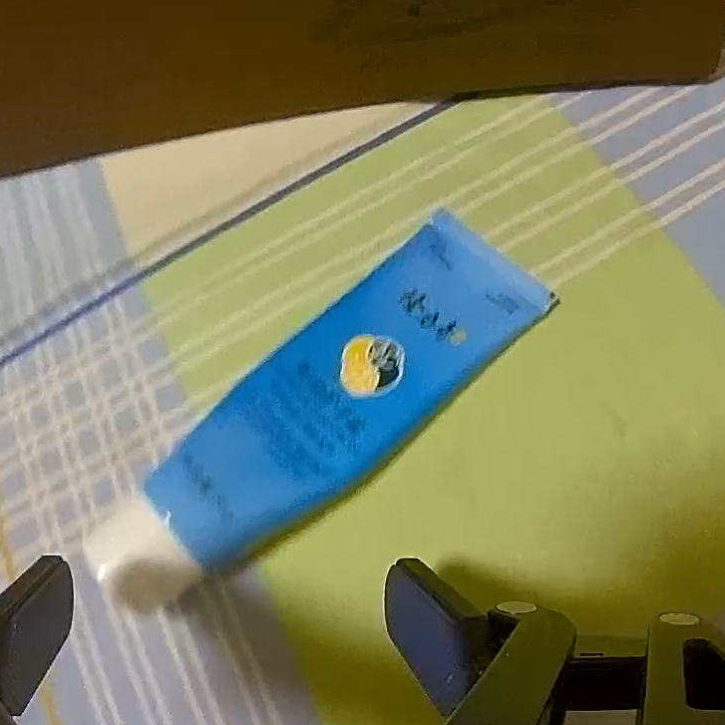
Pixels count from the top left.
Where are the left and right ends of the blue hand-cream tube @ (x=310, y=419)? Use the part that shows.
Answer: (x=106, y=588) and (x=511, y=245)
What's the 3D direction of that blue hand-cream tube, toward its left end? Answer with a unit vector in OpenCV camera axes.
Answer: x=-0.72, y=0.61, z=-0.34
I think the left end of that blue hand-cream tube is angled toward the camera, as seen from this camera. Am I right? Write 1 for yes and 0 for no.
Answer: 1
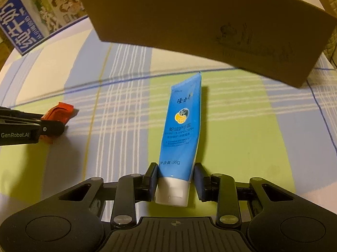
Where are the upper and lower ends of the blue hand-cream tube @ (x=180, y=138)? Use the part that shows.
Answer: (x=188, y=70) and (x=171, y=205)
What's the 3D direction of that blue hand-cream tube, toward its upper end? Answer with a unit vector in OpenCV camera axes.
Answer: x=0.15, y=-0.89, z=0.42
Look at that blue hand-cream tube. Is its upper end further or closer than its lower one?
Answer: Further
